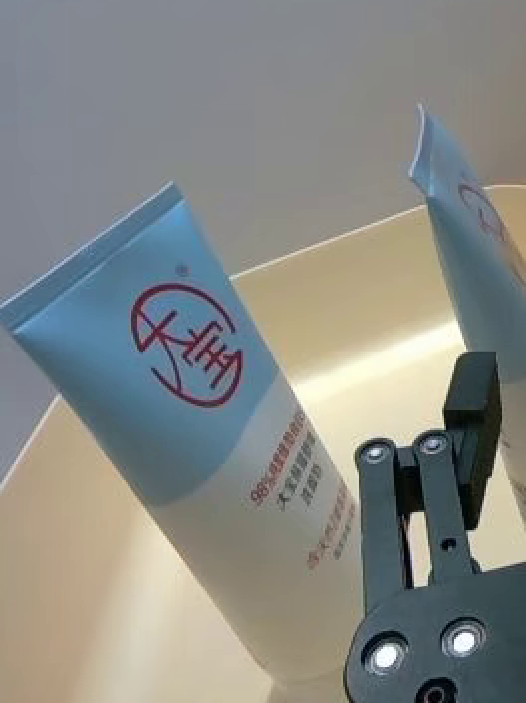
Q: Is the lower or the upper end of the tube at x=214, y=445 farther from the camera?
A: The lower end
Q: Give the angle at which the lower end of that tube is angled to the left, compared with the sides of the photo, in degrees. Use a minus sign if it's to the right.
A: -32
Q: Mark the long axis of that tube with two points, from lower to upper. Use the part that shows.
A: x=350, y=662 and x=77, y=222
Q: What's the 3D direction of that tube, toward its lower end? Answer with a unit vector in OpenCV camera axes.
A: [0.46, 0.85, 0.24]
